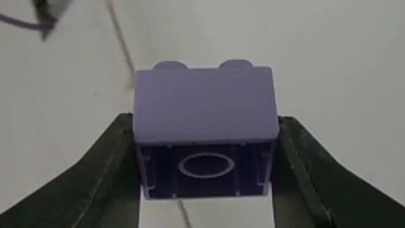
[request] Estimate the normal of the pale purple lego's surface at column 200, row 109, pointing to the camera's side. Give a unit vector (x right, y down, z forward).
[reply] (-0.03, -0.51, -0.86)
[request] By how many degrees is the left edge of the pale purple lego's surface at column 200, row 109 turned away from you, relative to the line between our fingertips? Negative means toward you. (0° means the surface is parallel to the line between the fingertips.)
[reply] 1
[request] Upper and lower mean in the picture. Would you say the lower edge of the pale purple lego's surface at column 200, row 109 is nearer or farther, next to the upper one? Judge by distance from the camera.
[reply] Nearer.
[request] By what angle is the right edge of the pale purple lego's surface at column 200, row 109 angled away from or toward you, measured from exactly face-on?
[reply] 2° toward.
